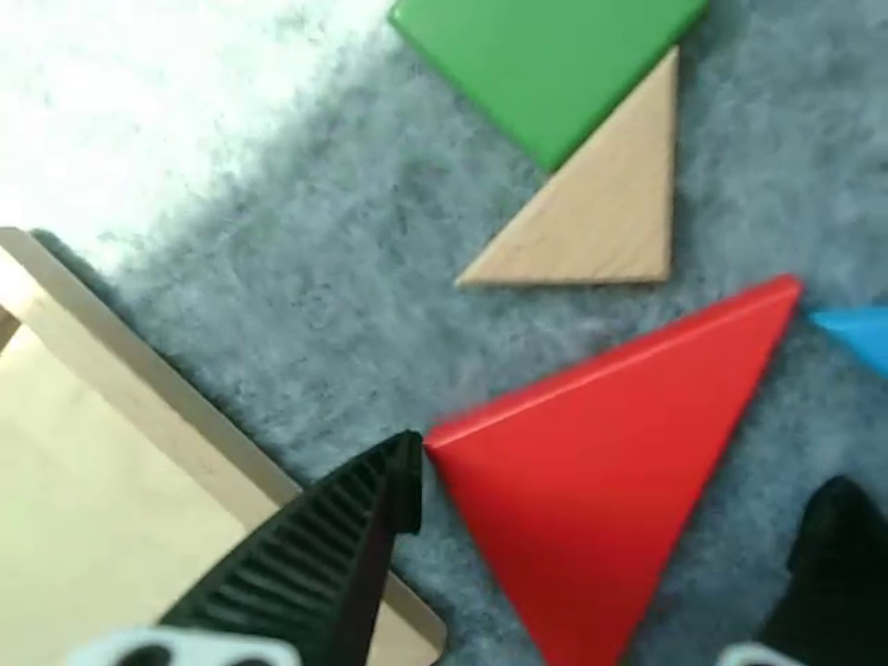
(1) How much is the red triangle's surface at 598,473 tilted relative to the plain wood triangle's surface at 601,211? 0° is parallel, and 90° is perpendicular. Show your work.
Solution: Normal (right, down, forward): x=-0.17, y=0.31, z=-0.93
Other normal: x=-0.17, y=0.24, z=-0.96
Result: 4 deg
